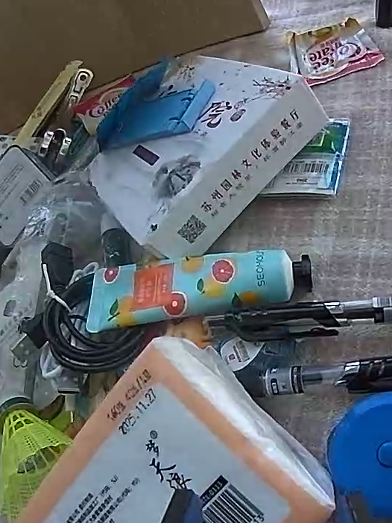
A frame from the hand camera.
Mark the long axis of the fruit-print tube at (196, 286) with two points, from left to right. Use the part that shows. (82, 305) and (311, 272)
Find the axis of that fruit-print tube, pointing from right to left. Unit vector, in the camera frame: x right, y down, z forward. [-0.93, 0.14, 0.34]
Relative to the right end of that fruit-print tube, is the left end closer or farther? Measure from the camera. farther
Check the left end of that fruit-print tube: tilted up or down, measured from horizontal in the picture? down
